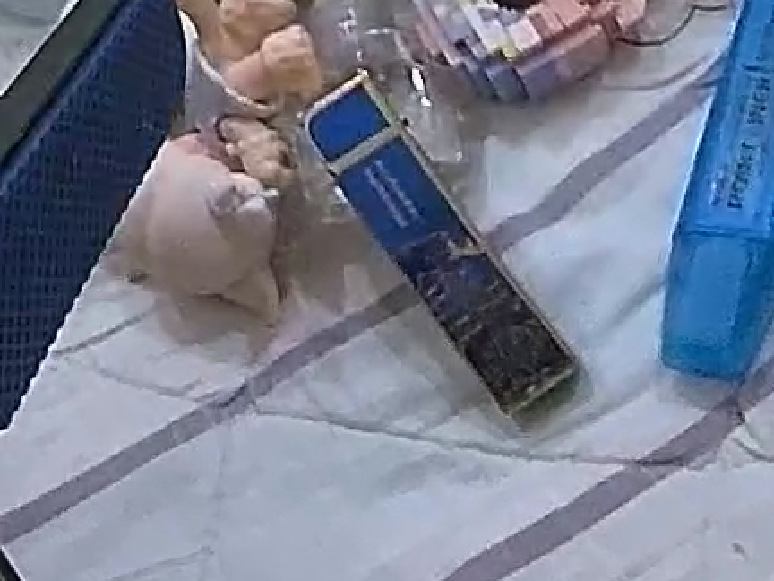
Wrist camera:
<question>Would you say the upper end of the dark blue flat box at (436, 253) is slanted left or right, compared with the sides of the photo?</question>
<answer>Left</answer>
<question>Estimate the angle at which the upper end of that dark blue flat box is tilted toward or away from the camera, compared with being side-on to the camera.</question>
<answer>Away by 6°</answer>
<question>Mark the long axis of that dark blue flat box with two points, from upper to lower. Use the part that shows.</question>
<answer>(327, 94) and (553, 404)</answer>
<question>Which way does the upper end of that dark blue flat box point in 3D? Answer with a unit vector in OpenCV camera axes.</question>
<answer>[-0.55, -0.83, 0.10]</answer>
